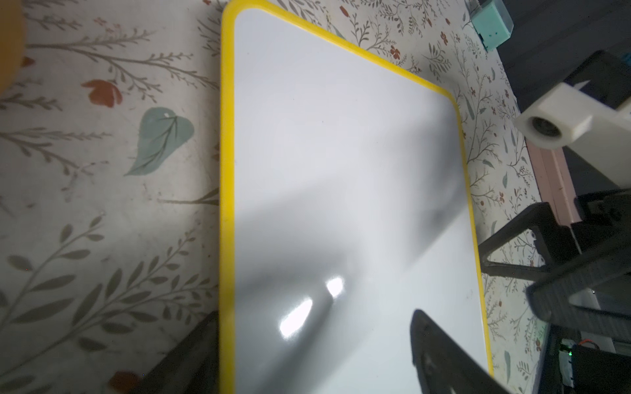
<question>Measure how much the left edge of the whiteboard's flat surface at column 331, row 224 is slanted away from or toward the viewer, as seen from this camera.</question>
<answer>toward by 33 degrees</answer>
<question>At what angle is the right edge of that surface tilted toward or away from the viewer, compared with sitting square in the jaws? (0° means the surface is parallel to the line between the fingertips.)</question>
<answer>away by 29 degrees</answer>
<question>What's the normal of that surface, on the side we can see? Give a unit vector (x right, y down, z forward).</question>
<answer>[0.49, -0.11, -0.86]</answer>
